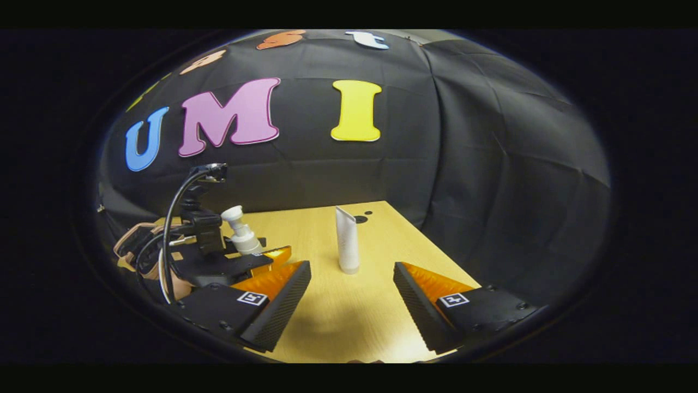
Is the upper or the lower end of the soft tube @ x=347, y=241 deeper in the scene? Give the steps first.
Ends: upper x=344, y=207; lower x=351, y=274
Axis, lower to upper (right, down, forward): x=-0.07, y=-0.95, z=-0.31
Result: the lower end

